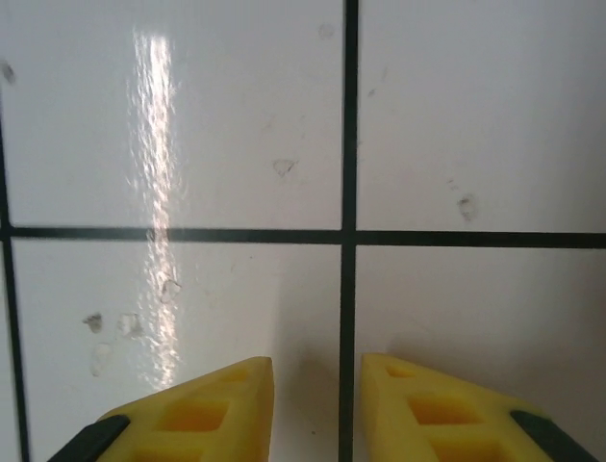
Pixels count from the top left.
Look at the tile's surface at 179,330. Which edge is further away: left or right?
left
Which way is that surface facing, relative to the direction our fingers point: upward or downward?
up
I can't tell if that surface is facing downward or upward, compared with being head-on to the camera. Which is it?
down
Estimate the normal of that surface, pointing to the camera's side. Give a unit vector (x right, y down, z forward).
(-0.12, 0.11, -0.99)
